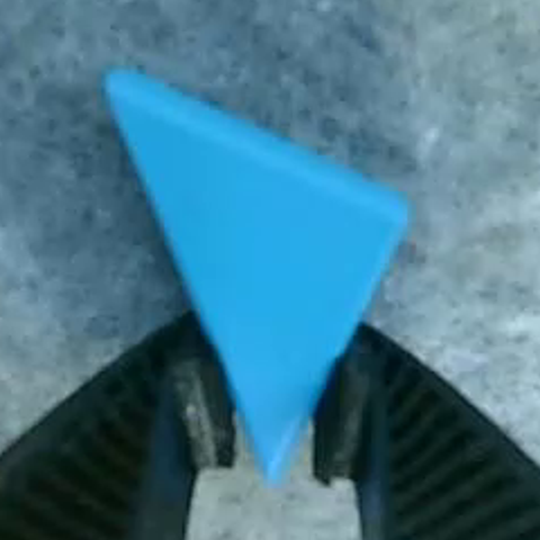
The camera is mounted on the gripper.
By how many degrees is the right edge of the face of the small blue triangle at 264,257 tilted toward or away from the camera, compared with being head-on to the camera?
toward by 3 degrees

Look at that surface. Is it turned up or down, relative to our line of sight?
down

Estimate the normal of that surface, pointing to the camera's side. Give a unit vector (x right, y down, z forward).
x=-0.04, y=0.39, z=-0.92

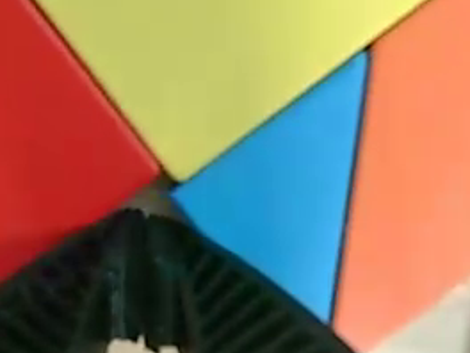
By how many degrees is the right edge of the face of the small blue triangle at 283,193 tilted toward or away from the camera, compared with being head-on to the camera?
away by 4 degrees

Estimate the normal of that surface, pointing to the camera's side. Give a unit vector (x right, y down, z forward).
x=0.01, y=0.22, z=-0.98

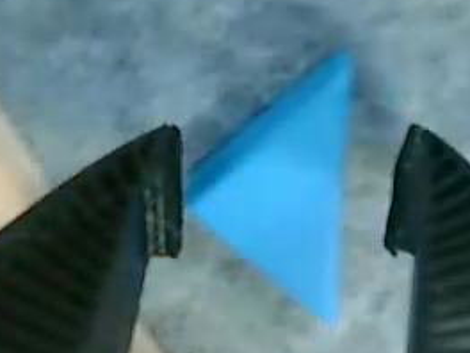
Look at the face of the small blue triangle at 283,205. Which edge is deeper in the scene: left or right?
right

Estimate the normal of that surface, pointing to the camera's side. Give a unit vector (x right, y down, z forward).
x=0.11, y=0.52, z=-0.85

